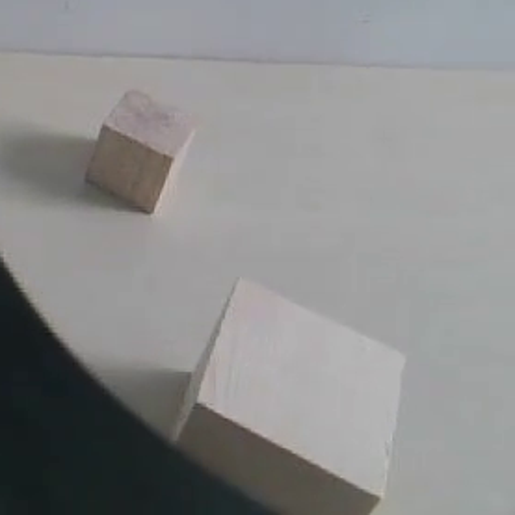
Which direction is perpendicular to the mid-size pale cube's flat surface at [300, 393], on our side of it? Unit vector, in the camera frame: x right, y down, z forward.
[0.35, -0.65, -0.68]
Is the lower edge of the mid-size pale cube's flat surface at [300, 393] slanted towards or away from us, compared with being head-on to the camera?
Towards us
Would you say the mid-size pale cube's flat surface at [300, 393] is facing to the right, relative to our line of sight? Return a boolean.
True
